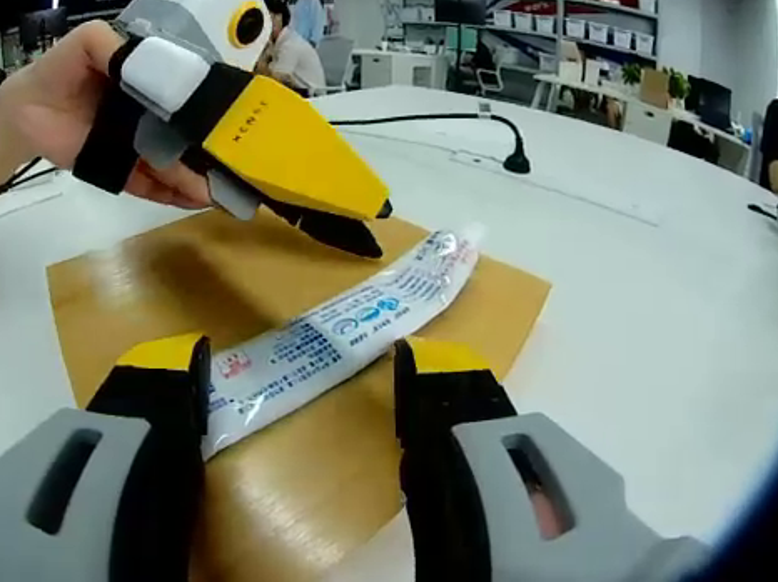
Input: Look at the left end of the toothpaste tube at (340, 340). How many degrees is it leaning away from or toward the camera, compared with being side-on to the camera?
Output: 34 deg toward
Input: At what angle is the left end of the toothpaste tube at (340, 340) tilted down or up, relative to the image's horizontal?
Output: 34 deg down
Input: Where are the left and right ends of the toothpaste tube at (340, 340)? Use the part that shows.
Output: (186, 427) and (481, 230)
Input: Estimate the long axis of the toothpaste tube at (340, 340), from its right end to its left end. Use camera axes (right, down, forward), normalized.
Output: x=-0.65, y=0.47, z=-0.60
